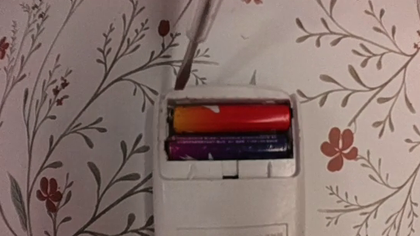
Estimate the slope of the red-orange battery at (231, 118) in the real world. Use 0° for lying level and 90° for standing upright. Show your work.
Ends: left (172, 120); right (290, 117)
Axis, right to left (right, down, forward): [-1.00, 0.03, 0.01]
Up: [-0.03, -0.16, -0.99]
Result: 1 deg
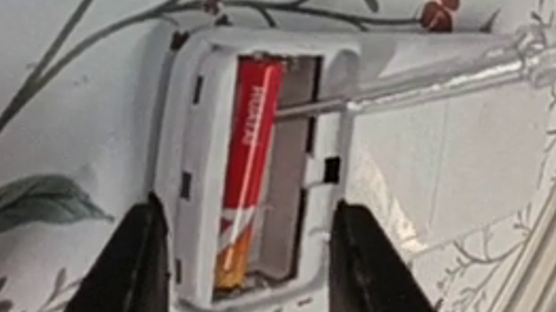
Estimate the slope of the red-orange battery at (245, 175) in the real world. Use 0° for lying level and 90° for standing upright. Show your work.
Ends: upper (263, 58); lower (227, 291)
Axis, lower to upper (right, down, forward): [0.15, -0.96, -0.22]
Up: [0.71, 0.24, -0.66]
Result: 1 deg
